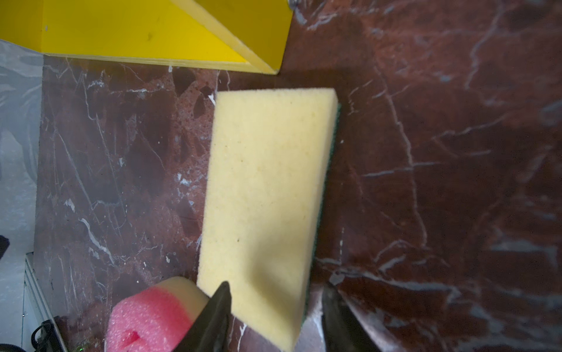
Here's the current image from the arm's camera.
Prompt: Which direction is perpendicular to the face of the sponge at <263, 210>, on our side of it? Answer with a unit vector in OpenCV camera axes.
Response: [-0.46, 0.02, -0.89]

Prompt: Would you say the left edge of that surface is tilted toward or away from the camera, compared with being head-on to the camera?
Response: away

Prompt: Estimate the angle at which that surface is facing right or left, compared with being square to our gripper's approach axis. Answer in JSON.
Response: {"direction": "left", "degrees": 33}

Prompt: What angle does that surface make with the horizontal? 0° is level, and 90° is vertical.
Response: 1°

